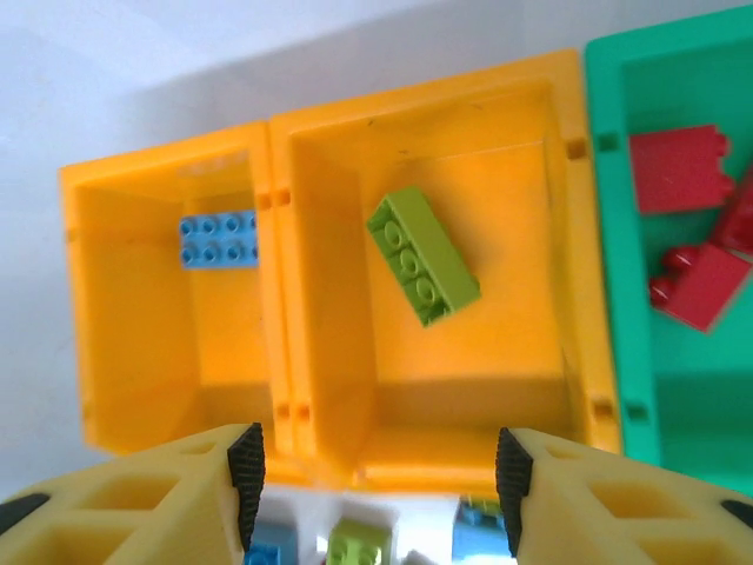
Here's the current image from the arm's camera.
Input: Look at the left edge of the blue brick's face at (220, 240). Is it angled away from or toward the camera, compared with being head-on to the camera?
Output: Away from the camera
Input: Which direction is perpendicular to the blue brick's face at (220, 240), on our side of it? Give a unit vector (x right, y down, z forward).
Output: [-0.32, 0.08, -0.95]
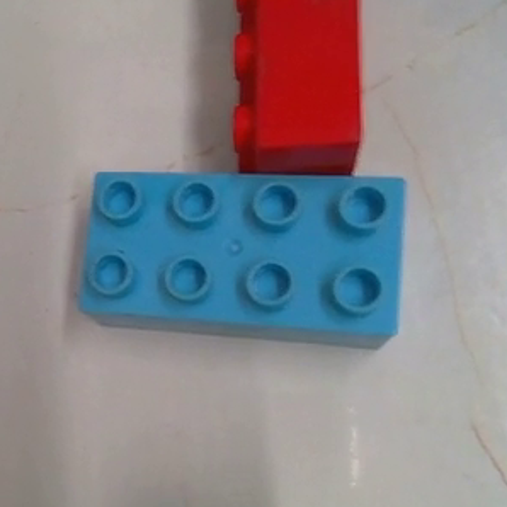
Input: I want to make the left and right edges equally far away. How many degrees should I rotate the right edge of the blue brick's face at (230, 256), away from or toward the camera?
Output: Turn it 5 degrees away from the camera
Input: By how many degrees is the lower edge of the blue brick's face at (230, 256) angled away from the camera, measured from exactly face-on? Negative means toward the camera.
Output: -14
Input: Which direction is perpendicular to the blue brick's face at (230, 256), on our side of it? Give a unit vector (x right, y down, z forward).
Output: [-0.06, -0.24, -0.97]
